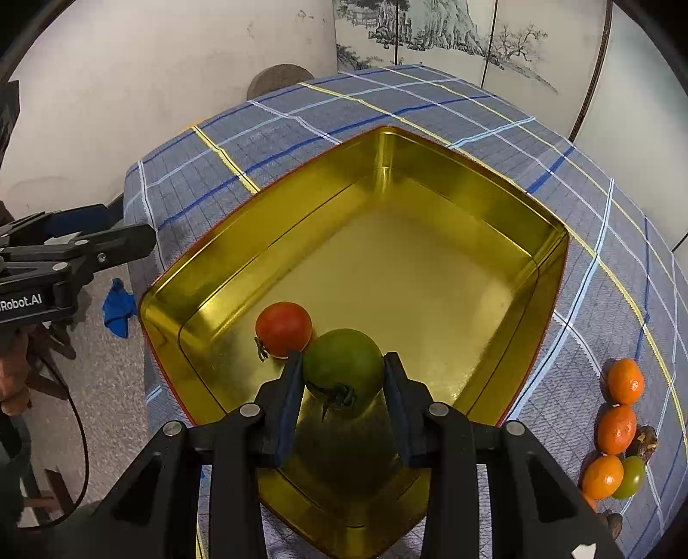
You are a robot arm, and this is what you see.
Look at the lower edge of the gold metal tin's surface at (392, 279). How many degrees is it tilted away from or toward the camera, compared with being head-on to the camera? 30° toward
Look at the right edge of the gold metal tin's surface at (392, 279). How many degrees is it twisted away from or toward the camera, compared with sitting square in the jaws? 3° toward
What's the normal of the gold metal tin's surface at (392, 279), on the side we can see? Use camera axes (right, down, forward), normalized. x=-0.03, y=-0.50, z=-0.86
